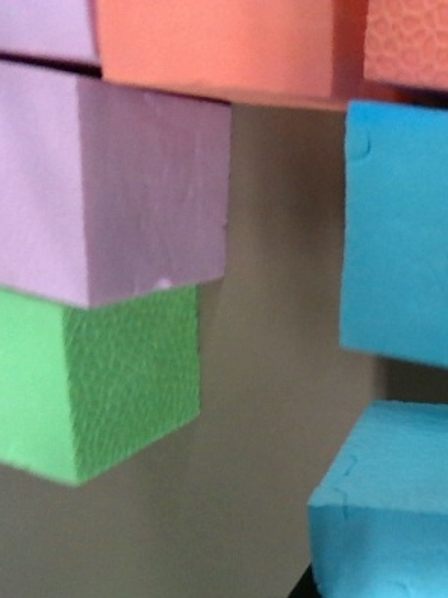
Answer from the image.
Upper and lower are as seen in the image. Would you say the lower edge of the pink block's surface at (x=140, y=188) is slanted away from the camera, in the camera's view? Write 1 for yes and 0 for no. 1
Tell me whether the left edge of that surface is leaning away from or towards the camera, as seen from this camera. Towards.
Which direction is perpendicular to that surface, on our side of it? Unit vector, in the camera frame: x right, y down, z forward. [0.82, 0.21, -0.54]
